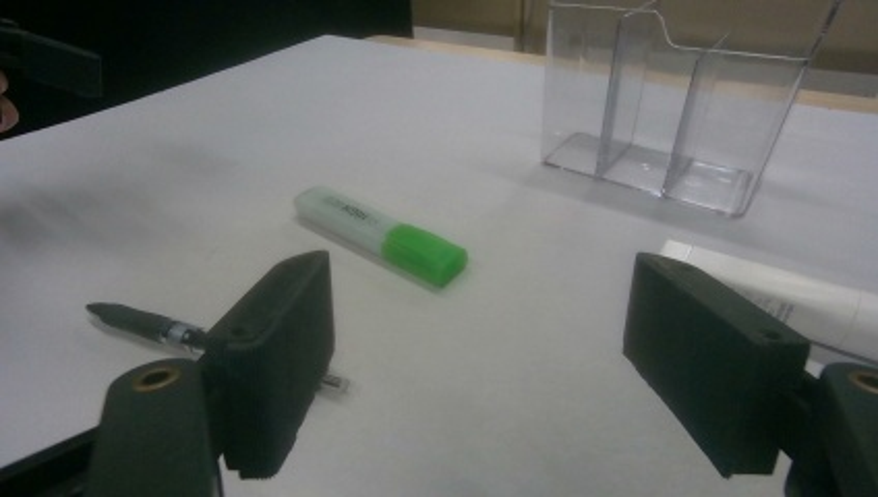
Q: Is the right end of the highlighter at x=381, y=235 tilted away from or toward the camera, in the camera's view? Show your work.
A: Ends: right x=461, y=274; left x=297, y=194
Axis, left to right (right, down, forward): (0.77, 0.36, -0.53)
Result: Toward the camera.
